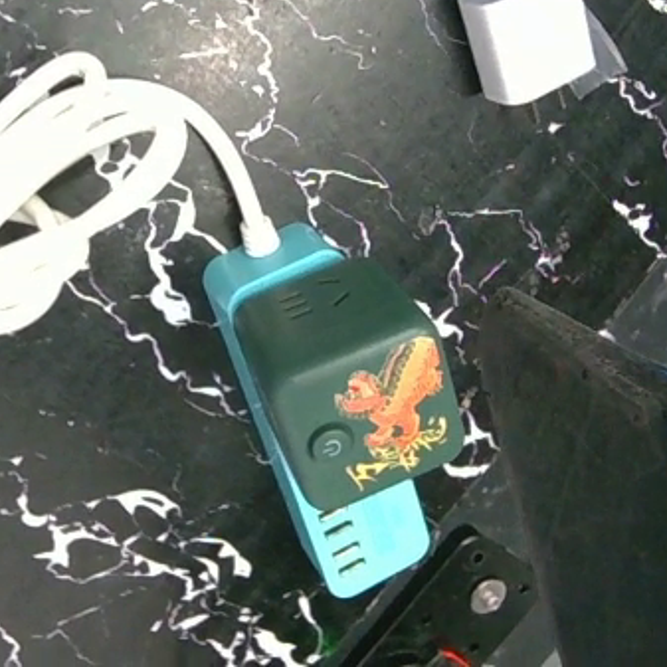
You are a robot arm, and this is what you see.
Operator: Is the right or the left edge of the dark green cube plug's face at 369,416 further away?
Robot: the right edge
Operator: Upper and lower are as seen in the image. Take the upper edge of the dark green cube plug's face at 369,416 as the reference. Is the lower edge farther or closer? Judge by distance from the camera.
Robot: farther
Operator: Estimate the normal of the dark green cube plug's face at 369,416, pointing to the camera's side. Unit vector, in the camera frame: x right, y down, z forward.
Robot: (0.31, 0.46, -0.84)
